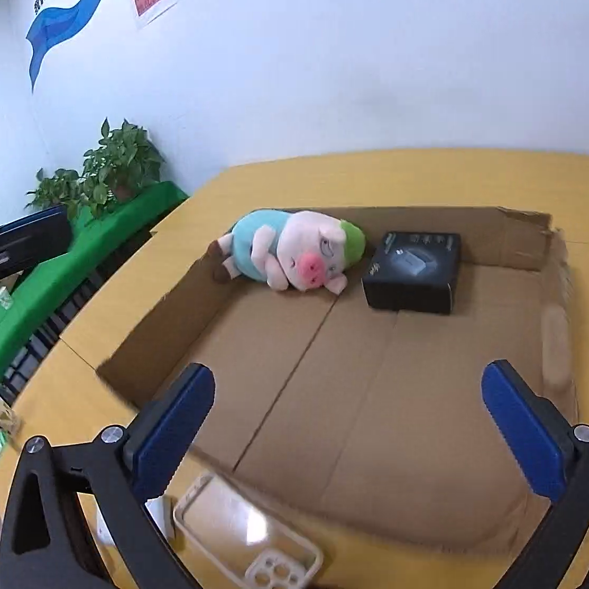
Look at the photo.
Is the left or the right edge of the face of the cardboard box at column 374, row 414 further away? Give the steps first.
Normal (right, down, forward): (-0.32, -0.70, -0.63)
Result: left
